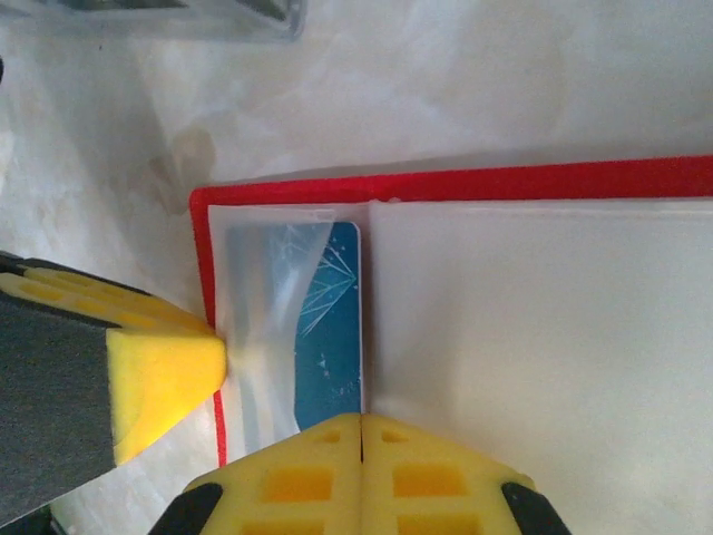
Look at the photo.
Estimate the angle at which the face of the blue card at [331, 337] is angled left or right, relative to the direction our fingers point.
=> 39° left
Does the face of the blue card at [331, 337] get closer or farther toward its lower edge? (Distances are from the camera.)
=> farther
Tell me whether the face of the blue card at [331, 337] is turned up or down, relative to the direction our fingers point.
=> up
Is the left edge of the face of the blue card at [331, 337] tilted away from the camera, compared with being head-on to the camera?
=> yes
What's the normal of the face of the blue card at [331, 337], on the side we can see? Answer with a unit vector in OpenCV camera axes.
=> [-0.61, 0.15, -0.78]
